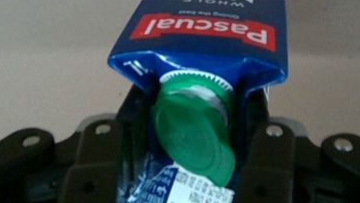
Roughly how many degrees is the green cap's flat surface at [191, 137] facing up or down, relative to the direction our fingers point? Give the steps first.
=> Normal (right, down, forward): x=-0.46, y=0.46, z=-0.76
Fingers: x=0.10, y=-0.41, z=0.91
Result: 6° down.
